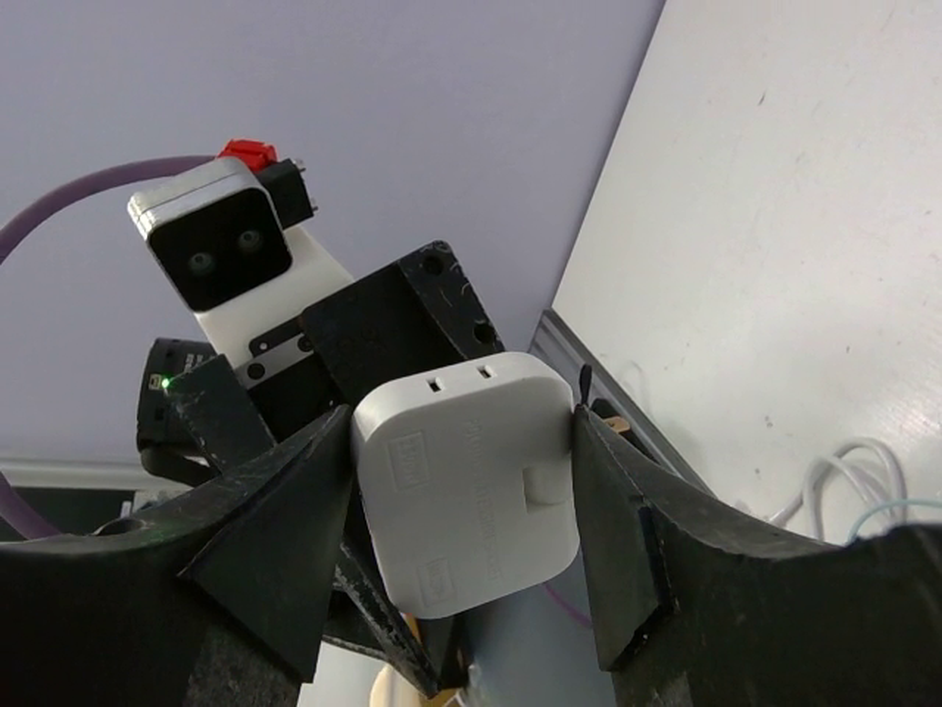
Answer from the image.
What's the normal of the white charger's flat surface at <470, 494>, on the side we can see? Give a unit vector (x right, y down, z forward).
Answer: x=0.24, y=0.32, z=-0.92
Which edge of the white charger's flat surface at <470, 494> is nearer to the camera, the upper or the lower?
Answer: Upper
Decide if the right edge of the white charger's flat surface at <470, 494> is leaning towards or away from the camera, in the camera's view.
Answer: Away
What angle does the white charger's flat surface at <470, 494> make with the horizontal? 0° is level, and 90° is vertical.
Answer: 87 degrees
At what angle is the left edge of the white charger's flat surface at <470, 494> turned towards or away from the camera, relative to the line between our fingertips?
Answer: 16 degrees towards
